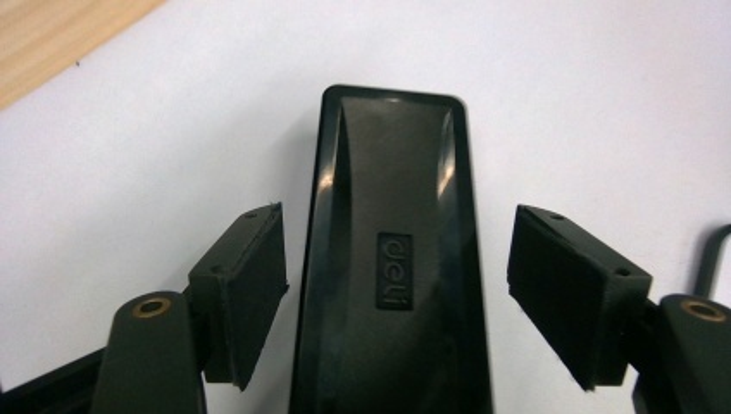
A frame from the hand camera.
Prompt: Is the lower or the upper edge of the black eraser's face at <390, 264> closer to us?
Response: the lower edge

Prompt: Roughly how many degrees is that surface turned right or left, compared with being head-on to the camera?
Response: 10° right

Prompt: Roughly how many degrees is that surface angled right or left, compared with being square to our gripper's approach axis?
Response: 8° right

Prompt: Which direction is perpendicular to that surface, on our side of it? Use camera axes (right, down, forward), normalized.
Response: [0.11, -0.37, -0.92]

